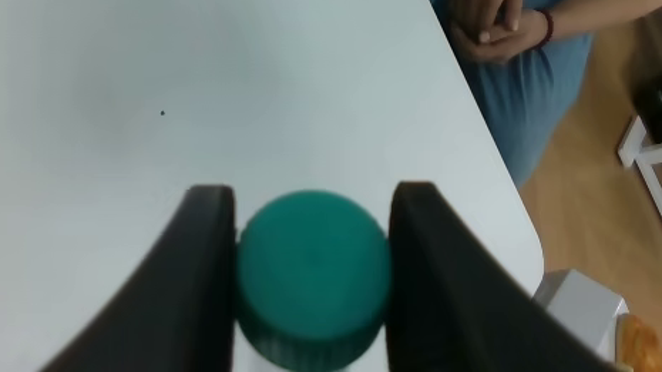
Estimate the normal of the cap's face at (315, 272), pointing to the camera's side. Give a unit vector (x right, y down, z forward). [0.11, -0.57, -0.82]
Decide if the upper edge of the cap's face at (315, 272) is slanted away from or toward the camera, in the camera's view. away
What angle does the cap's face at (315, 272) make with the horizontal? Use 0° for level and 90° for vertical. 45 deg
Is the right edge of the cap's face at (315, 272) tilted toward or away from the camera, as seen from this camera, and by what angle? away by 6 deg
